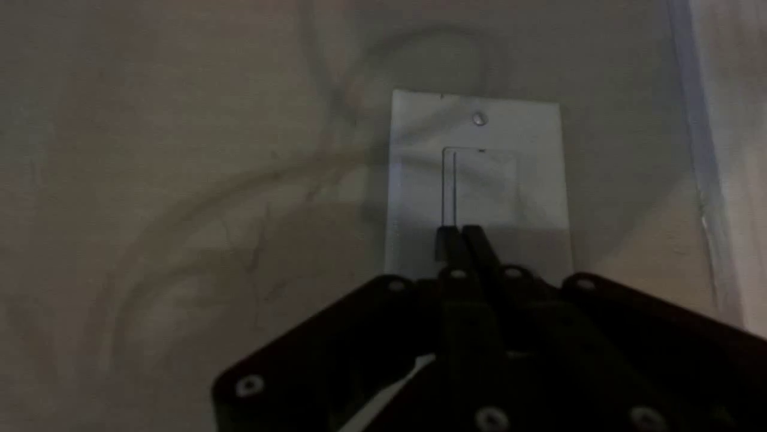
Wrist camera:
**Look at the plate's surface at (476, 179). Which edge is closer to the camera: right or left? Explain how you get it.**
Normal (right, down, forward): (0.09, -0.27, -0.96)
Result: Left.

